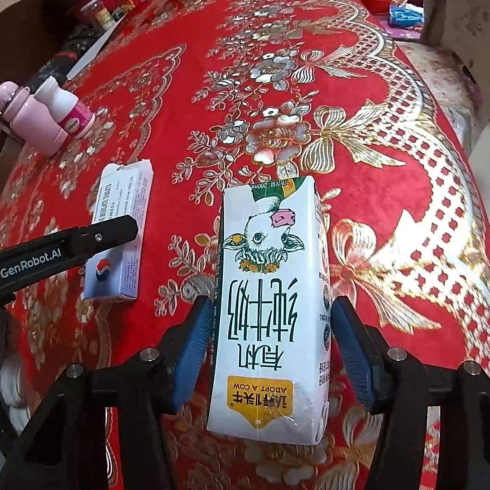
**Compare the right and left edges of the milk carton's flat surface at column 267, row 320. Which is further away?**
The left edge

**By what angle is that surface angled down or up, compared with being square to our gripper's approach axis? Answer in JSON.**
{"direction": "up", "degrees": 40}

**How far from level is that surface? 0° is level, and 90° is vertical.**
2°

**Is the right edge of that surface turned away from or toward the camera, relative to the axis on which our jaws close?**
Toward

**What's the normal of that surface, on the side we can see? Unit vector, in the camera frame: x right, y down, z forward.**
[-0.33, -0.38, -0.87]

